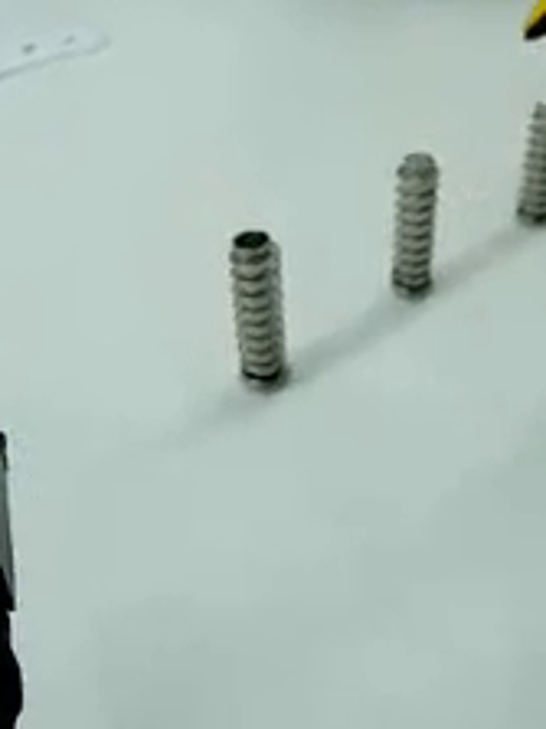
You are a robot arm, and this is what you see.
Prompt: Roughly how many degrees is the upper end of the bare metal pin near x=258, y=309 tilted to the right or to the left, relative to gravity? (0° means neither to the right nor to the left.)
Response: to the right by 1 degree

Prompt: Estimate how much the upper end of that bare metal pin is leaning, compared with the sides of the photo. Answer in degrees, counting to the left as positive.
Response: 5

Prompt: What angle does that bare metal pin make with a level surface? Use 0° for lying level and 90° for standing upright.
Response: 89 degrees

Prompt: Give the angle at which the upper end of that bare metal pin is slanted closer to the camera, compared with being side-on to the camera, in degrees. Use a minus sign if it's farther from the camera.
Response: 42

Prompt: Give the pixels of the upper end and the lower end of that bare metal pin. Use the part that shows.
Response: x=252, y=230 and x=265, y=387

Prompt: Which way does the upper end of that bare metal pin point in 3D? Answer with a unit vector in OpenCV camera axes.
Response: (-0.05, -0.70, -0.72)

